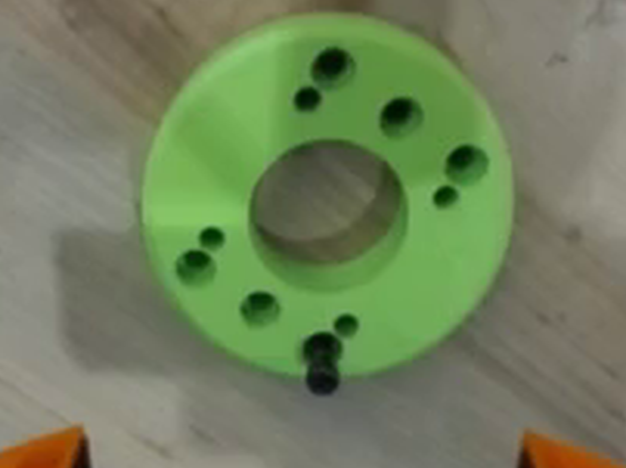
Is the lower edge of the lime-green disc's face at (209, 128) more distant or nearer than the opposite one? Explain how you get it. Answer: Normal (right, down, forward): x=0.03, y=0.33, z=-0.94
Result: more distant
